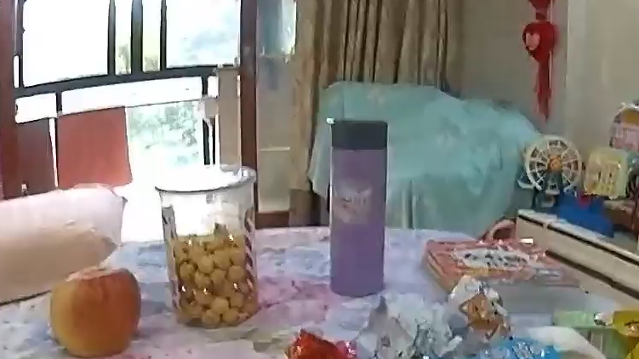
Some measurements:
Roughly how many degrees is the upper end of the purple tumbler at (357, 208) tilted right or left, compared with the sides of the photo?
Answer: right by 1°
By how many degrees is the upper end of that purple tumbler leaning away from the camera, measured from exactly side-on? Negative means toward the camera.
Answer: -7
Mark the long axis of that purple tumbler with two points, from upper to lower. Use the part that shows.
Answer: (358, 120) and (355, 296)
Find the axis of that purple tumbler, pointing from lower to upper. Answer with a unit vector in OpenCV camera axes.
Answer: x=0.00, y=-1.00, z=-0.07
